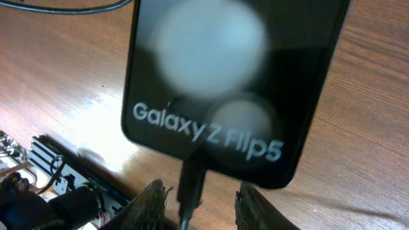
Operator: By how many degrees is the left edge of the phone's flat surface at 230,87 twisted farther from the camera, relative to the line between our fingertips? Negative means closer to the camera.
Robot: 16
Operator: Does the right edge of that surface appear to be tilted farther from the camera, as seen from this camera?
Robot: No.
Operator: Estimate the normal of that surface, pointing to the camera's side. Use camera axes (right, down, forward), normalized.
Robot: (-0.28, 0.11, -0.95)
